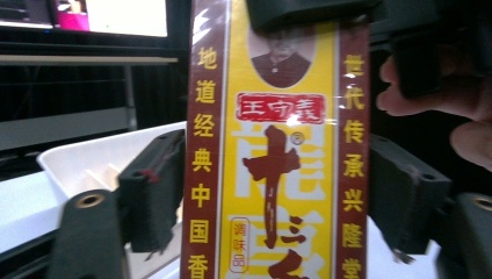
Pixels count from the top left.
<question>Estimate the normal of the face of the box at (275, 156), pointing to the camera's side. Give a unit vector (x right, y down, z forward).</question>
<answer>[-0.02, -0.06, -1.00]</answer>
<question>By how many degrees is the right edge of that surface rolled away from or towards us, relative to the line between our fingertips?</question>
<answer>Towards us by 1 degree</answer>
